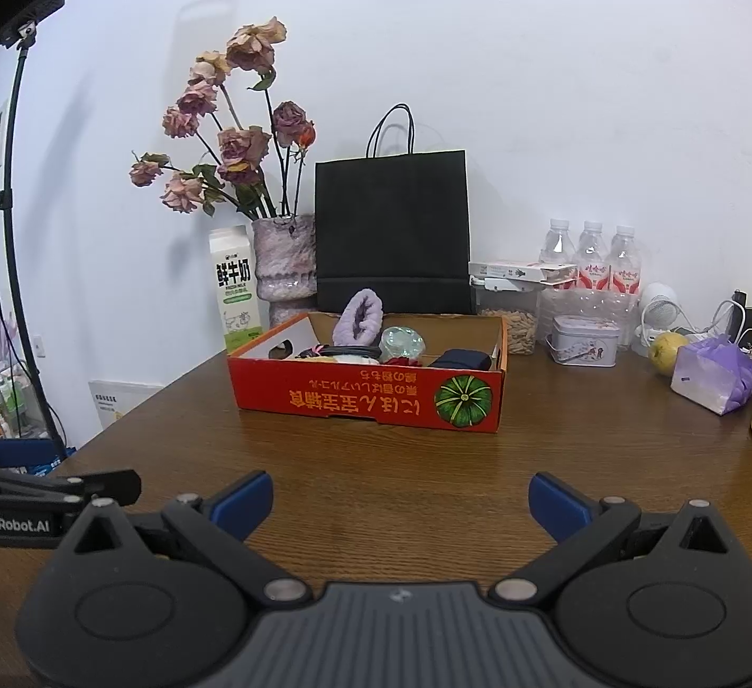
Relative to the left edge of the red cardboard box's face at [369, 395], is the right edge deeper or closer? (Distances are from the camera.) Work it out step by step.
Normal (right, down, forward): (-0.30, 0.35, -0.89)
Result: Closer
